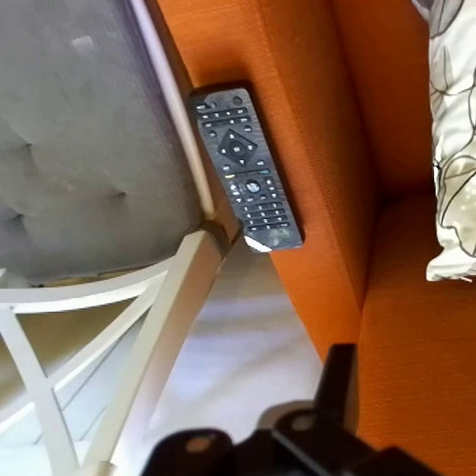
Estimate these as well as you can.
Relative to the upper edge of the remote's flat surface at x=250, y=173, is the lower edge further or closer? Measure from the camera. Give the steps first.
Normal (right, down, forward): [-0.29, 0.59, -0.76]
Result: further
